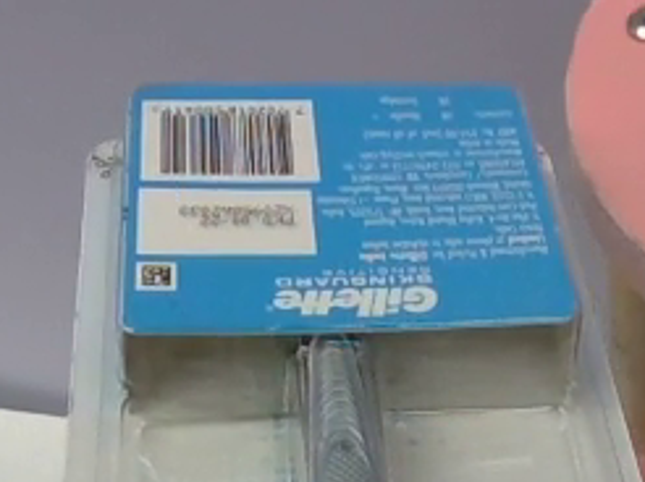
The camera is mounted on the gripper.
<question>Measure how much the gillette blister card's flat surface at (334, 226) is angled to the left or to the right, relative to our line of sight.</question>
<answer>1° to the right.</answer>
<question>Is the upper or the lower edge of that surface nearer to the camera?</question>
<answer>The lower edge.</answer>
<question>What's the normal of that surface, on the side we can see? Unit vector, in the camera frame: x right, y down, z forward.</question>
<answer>x=0.01, y=-0.77, z=-0.63</answer>
